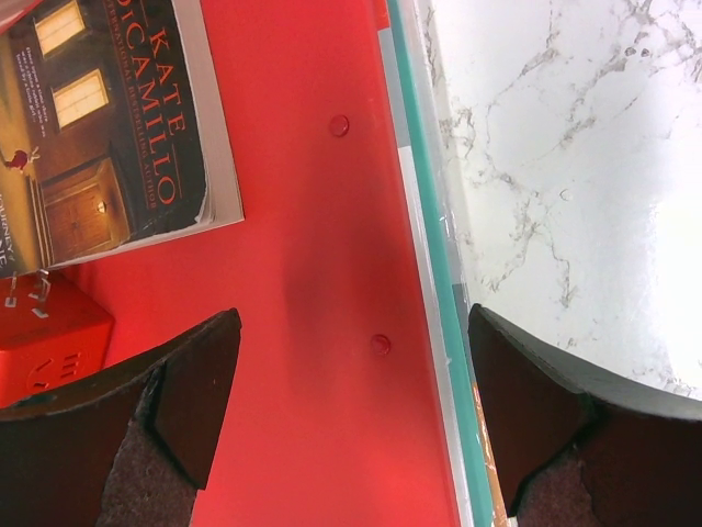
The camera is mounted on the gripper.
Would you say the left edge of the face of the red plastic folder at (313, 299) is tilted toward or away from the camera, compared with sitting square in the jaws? Away from the camera
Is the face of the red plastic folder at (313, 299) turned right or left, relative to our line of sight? Left
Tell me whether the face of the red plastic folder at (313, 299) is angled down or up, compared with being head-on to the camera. Down
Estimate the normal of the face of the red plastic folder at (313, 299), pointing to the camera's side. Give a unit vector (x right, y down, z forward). (-0.46, 0.14, -0.88)
